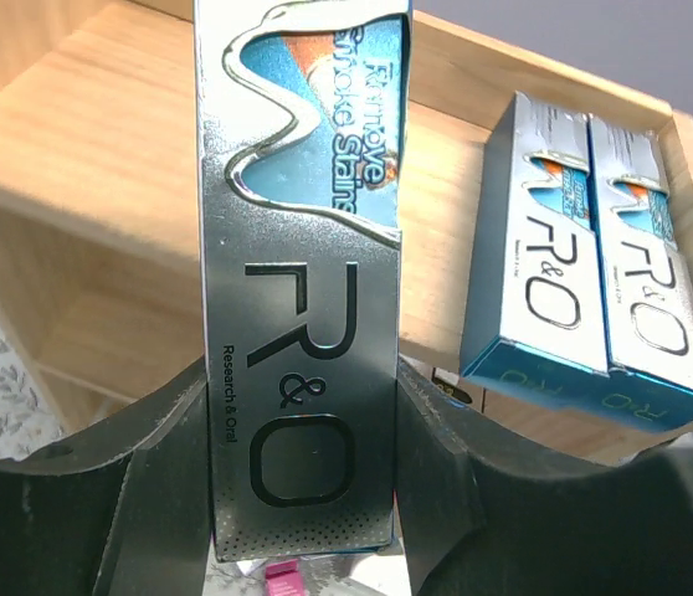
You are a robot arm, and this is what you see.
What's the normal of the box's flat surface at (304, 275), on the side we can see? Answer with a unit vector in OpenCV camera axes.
[0.17, 0.11, -0.98]
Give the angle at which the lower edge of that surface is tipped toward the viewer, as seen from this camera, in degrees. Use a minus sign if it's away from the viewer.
-3
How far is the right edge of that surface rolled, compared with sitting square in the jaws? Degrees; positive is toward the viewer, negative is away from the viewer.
-6
